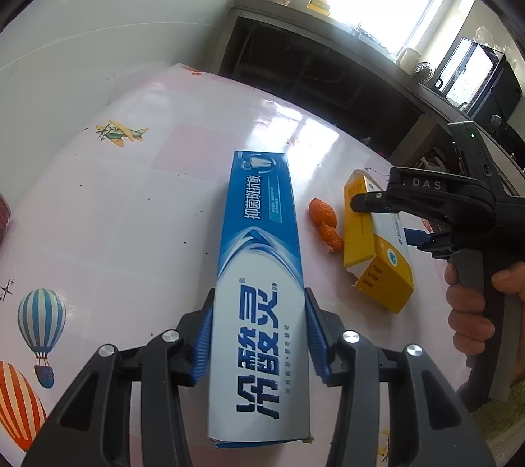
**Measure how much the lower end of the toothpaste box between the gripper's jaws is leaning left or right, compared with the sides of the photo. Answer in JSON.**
{"direction": "left", "degrees": 1}

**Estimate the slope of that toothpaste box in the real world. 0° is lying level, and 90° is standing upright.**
2 deg.

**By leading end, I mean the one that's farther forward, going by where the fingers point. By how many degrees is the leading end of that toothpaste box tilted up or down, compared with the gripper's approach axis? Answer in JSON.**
{"direction": "up", "degrees": 39}

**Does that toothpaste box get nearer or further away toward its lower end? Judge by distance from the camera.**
Nearer.

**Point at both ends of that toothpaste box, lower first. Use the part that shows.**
column 256, row 448 and column 262, row 151

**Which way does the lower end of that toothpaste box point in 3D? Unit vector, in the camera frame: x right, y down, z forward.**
[-0.01, 0.79, -0.62]

